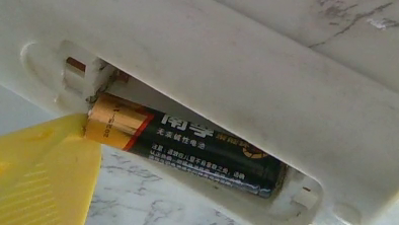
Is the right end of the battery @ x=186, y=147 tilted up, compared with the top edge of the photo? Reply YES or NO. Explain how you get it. Ends: right x=282, y=180; left x=89, y=113
Result: NO
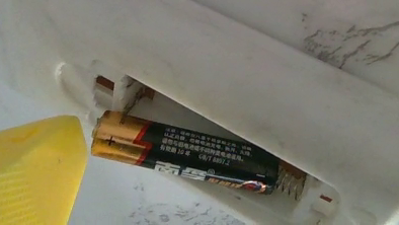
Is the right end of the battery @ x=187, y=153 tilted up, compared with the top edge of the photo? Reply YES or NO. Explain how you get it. Ends: right x=278, y=175; left x=93, y=130
Result: NO
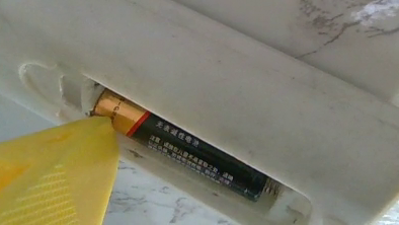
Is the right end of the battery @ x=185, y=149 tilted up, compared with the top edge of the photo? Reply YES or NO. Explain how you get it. Ends: right x=275, y=196; left x=96, y=101
Result: NO
